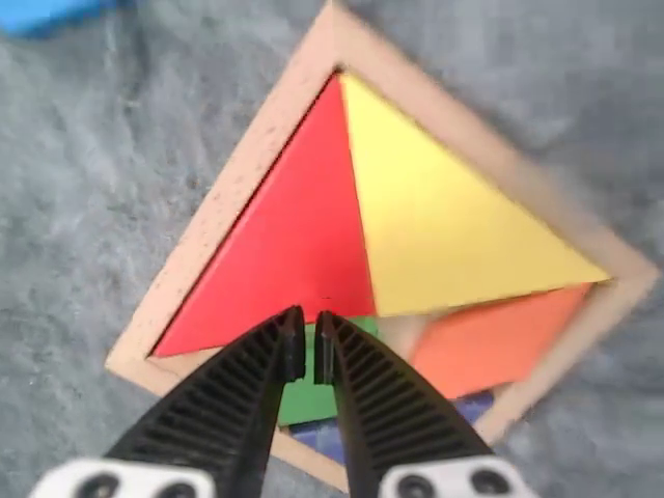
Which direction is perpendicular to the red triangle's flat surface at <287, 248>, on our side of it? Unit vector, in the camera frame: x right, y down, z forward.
x=0.00, y=0.36, z=-0.93
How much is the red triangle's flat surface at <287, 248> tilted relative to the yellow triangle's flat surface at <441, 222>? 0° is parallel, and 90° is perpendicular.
3 deg
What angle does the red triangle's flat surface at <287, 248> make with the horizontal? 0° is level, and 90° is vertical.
0 deg
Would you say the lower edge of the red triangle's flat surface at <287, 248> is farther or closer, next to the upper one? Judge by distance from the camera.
Farther
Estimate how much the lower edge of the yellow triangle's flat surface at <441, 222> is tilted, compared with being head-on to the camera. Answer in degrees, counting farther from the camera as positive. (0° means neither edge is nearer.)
16
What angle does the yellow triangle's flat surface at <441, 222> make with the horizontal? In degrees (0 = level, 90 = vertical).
3 deg
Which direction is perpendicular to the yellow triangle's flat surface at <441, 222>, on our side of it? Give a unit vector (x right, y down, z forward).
x=0.03, y=0.32, z=-0.95
